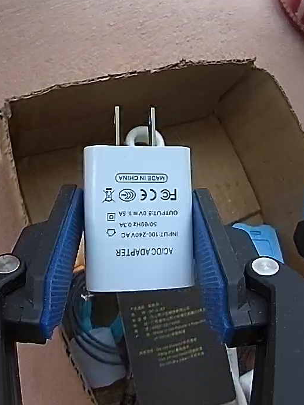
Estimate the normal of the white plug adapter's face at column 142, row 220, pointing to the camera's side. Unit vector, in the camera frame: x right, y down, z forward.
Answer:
[0.21, -0.01, -0.98]
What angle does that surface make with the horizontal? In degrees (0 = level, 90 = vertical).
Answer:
17°
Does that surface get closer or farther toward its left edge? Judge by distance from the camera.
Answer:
Closer
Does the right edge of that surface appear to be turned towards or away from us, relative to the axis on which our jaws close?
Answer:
Away
